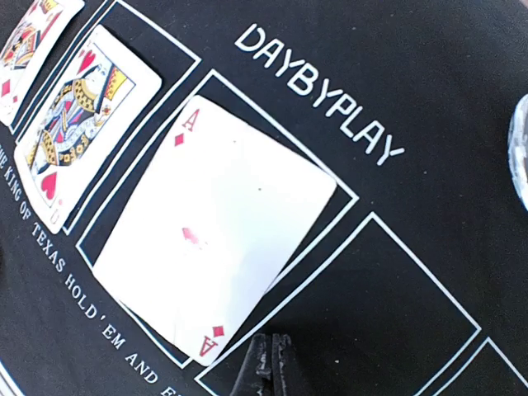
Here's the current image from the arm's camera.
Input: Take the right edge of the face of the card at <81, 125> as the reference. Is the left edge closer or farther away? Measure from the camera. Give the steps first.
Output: Normal (right, down, forward): (-0.13, -0.01, -0.99)
Result: Farther away.
